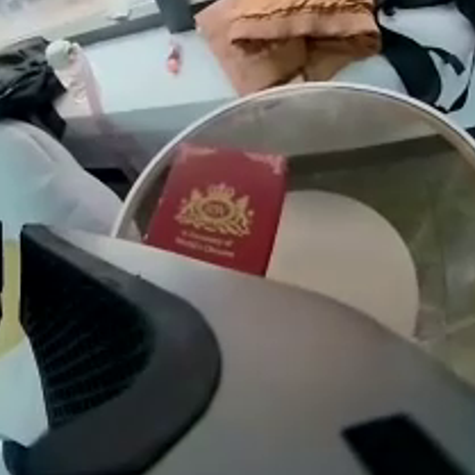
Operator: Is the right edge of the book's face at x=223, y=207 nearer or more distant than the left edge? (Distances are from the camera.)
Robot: nearer
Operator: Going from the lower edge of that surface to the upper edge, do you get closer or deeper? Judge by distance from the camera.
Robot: deeper
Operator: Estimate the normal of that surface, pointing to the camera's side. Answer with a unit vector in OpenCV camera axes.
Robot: x=-0.14, y=-0.30, z=-0.94
